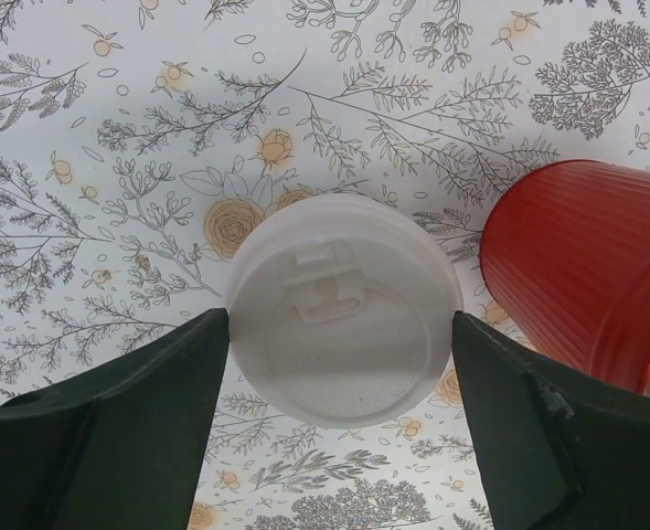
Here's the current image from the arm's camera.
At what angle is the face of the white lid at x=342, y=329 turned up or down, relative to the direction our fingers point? 27 deg up
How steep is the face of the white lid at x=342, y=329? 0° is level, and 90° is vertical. 4 deg
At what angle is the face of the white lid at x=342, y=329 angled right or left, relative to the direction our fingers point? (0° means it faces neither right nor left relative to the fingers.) 1 deg right
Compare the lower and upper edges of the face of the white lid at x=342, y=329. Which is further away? Lower
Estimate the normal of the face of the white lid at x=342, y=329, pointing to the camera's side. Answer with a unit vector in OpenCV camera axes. (-0.03, 0.38, -0.92)
